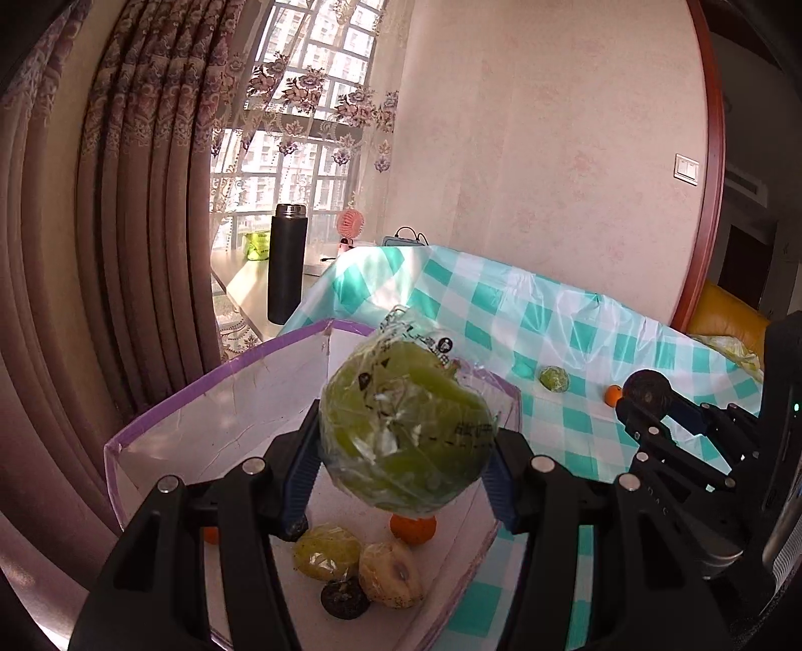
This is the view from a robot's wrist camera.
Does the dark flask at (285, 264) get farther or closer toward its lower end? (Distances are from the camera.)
farther
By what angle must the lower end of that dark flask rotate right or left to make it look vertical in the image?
turn it 3 degrees right
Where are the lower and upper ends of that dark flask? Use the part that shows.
(284, 325) and (290, 203)
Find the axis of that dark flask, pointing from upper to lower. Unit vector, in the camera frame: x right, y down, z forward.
(-0.15, 0.91, 0.38)
